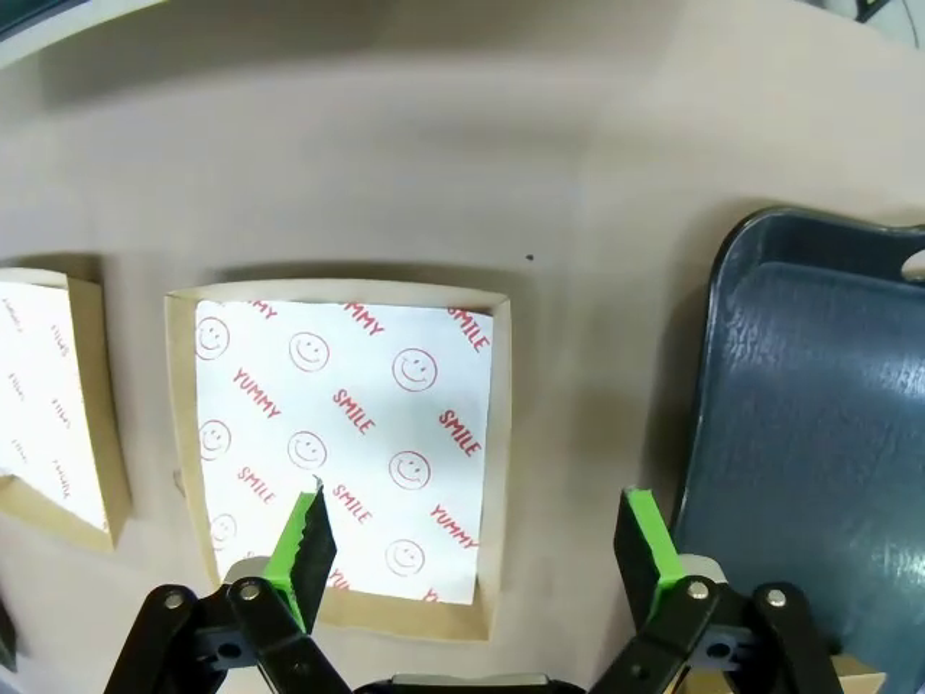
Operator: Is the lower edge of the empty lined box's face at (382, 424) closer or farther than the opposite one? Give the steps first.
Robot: Normal (right, down, forward): [-0.10, 0.19, -0.98]
Result: Farther
